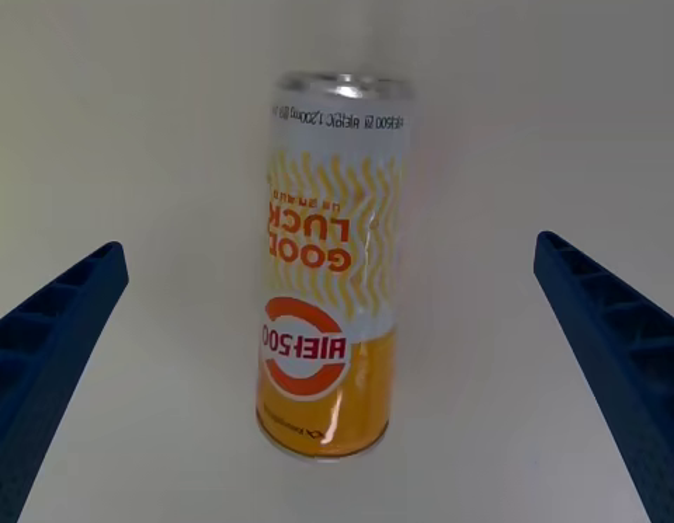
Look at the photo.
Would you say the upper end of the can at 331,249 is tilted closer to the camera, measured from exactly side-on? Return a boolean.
true
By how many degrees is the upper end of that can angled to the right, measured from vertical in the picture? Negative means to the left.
3
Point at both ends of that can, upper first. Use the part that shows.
340,73 and 322,457
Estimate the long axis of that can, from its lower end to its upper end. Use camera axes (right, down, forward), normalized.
(0.05, -0.92, -0.39)
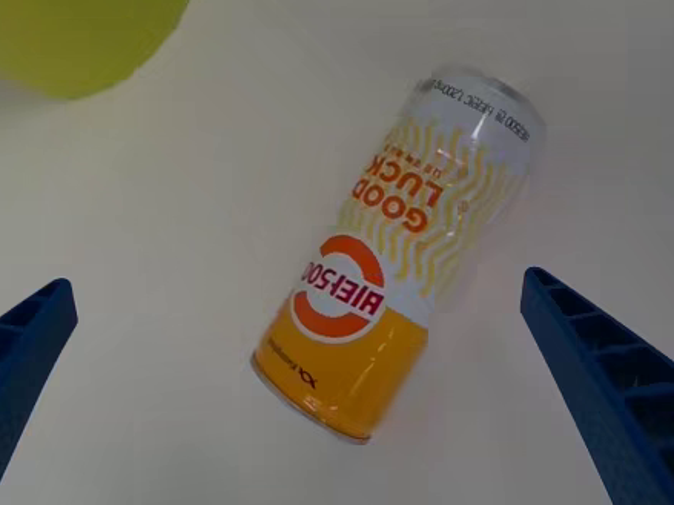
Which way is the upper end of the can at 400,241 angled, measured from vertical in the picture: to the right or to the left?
right
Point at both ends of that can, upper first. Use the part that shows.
487,75 and 307,416
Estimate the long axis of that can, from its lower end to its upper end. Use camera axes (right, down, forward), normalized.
(0.49, -0.87, -0.03)
